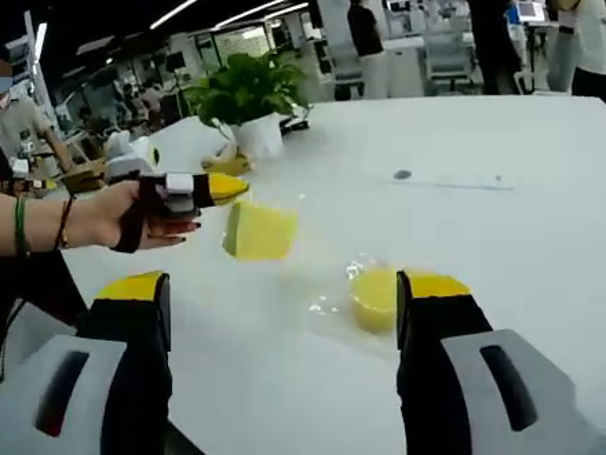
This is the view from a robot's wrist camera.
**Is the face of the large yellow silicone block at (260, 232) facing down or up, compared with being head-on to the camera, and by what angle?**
18° down

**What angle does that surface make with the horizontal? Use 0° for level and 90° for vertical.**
79°

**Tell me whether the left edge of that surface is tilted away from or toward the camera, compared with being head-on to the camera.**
Toward the camera

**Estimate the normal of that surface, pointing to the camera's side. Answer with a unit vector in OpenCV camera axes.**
x=0.45, y=0.27, z=-0.85

